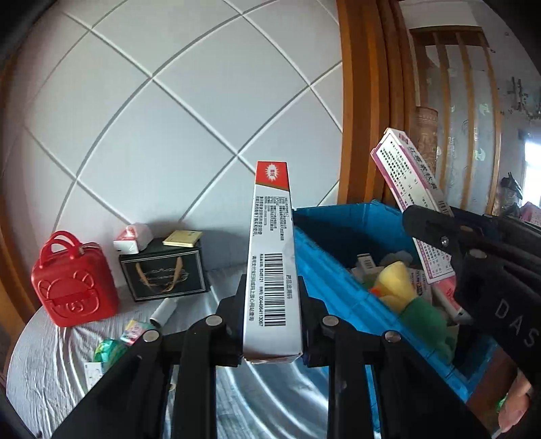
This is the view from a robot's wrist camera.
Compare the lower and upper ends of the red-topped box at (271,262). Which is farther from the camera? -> upper
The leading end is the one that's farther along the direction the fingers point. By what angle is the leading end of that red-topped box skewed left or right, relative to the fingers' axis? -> right by 1 deg
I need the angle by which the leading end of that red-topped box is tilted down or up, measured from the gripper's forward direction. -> up by 33 deg
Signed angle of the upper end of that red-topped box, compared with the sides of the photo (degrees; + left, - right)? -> 0
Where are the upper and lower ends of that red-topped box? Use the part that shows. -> (271,161) and (271,363)
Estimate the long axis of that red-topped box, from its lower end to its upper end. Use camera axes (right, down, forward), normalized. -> x=0.00, y=-0.71, z=0.70
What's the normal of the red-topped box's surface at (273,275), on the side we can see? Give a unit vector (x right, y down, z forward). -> x=0.03, y=-0.70, z=-0.71
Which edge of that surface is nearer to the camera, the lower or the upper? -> lower
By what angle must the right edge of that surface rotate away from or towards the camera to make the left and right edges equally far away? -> turn it towards the camera by 3 deg
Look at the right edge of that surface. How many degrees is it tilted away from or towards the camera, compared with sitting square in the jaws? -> away by 1 deg
